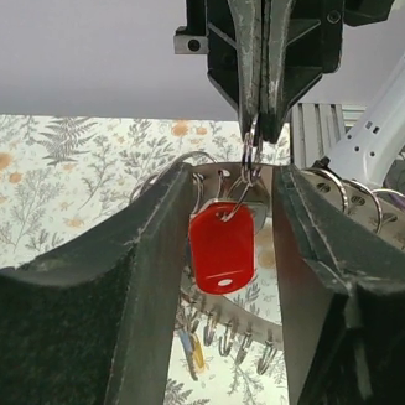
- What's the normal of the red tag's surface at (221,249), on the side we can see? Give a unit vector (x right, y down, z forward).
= (0.02, 0.33, -0.94)
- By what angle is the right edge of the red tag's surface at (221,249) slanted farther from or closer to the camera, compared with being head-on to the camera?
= farther by 4°
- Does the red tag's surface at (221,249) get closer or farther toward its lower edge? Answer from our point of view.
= farther
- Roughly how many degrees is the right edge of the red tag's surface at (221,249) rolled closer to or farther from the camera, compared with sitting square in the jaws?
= farther by 5°
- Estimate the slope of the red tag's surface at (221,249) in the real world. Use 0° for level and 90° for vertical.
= 59°
